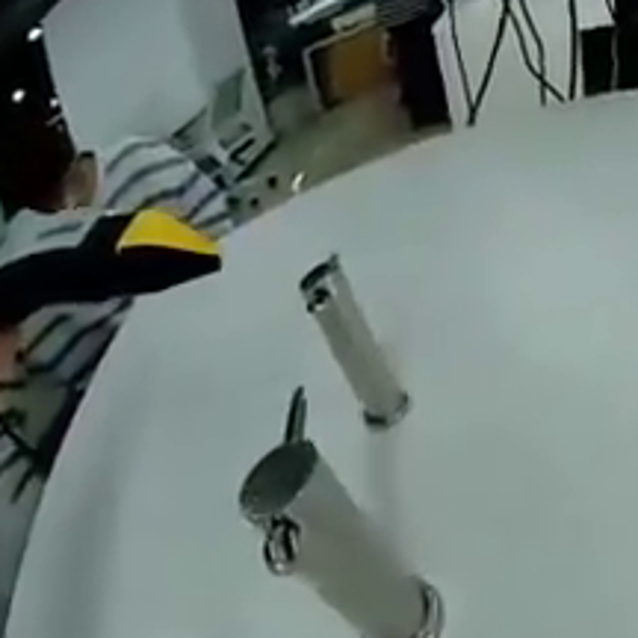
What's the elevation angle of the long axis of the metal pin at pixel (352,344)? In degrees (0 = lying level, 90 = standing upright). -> 89°
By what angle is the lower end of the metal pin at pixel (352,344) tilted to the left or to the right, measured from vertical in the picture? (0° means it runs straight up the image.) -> Right by 28°
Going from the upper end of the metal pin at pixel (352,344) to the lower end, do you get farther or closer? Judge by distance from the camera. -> Farther
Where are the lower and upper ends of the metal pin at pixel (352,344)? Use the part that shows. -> (395,422) and (313,266)
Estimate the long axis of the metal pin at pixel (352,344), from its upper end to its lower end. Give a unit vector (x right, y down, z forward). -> [0.47, 0.77, 0.44]
